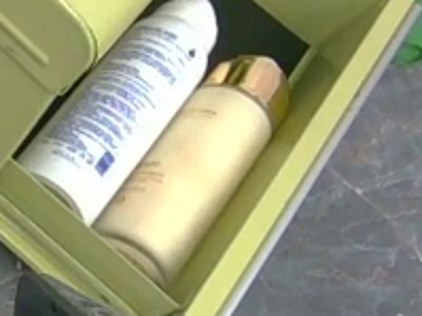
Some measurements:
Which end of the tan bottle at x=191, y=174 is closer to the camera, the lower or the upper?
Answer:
The lower end
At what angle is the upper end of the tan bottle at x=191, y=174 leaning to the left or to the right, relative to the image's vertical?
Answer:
To the right by 36 deg
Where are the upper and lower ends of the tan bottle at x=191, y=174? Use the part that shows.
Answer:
x=259, y=80 and x=126, y=263
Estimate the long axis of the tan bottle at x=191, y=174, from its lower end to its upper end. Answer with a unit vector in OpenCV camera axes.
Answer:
x=0.41, y=-0.63, z=0.66
